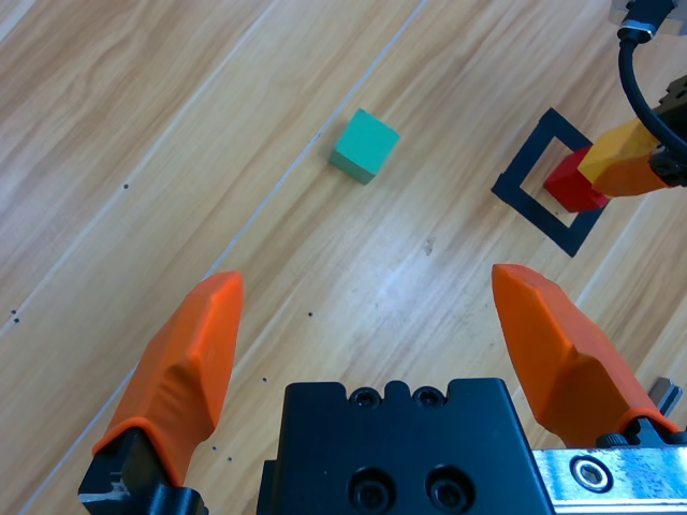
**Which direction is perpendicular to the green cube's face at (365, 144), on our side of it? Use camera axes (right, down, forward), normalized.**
(0.12, -0.03, -0.99)

